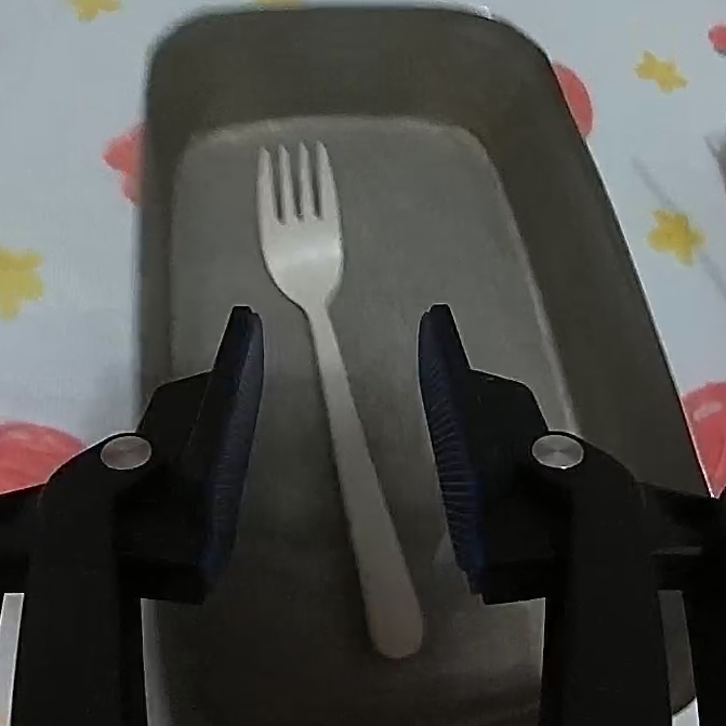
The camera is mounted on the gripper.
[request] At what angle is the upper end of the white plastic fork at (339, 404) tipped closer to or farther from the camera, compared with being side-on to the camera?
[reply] 16 deg farther from the camera.
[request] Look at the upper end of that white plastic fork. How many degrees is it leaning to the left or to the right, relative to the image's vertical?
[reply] 14 deg to the left.
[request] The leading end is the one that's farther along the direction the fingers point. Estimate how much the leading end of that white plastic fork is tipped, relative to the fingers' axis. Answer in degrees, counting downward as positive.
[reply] -40
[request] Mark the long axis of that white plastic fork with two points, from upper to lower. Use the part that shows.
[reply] (279, 145) and (405, 657)
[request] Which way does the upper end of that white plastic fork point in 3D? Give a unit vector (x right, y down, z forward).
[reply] (-0.24, -0.93, 0.28)
